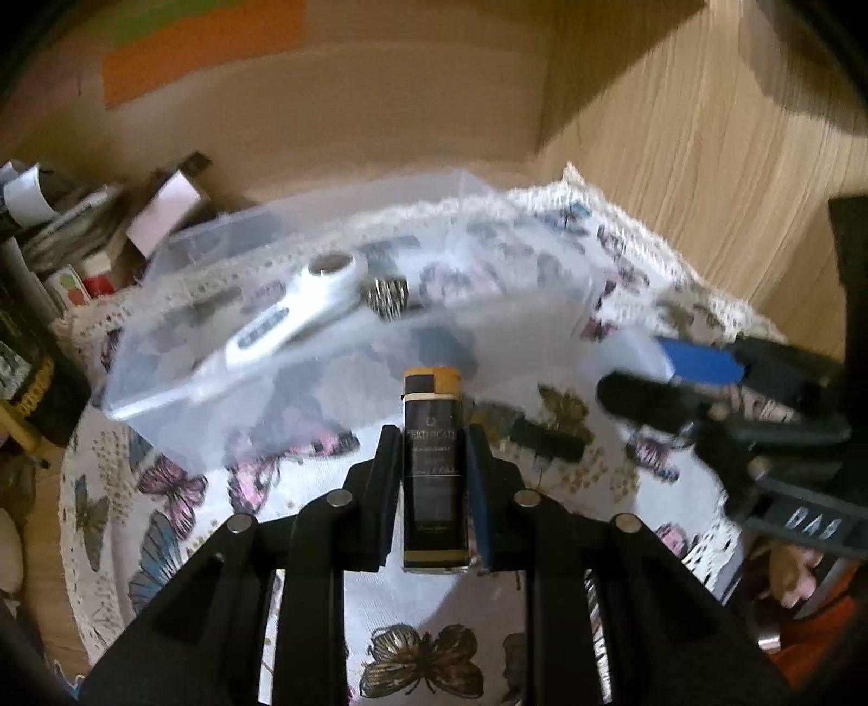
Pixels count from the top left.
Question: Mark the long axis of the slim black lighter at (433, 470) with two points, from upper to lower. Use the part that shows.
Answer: (430, 367) and (435, 572)

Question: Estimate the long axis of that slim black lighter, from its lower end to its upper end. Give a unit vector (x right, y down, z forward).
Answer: x=-0.02, y=-0.86, z=0.51

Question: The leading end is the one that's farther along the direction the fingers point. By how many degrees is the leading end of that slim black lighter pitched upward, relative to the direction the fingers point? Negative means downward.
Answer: 44

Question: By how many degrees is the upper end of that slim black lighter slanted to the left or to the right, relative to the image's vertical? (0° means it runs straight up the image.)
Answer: 1 degree to the left

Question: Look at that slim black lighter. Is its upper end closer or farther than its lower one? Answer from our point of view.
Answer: farther

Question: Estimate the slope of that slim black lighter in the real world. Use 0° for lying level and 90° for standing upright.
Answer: 10 degrees

